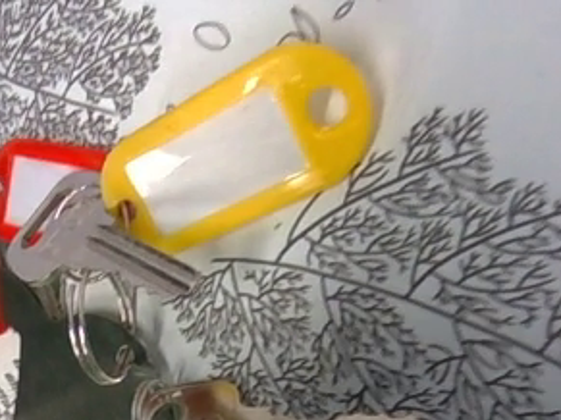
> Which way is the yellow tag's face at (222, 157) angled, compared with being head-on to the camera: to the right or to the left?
to the left
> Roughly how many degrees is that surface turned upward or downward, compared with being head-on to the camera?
downward by 15°
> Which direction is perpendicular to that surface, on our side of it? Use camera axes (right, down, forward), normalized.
x=-0.33, y=0.29, z=-0.90
